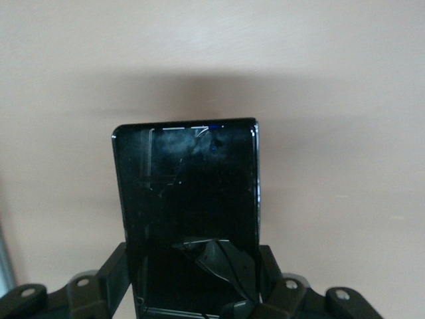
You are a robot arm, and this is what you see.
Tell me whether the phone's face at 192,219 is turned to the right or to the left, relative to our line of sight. left
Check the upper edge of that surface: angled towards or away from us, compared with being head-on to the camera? towards
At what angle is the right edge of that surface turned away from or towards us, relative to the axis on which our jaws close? 5° towards
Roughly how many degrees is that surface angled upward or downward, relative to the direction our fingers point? 5° down
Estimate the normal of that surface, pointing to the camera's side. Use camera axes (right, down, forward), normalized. x=-0.09, y=0.20, z=-0.97
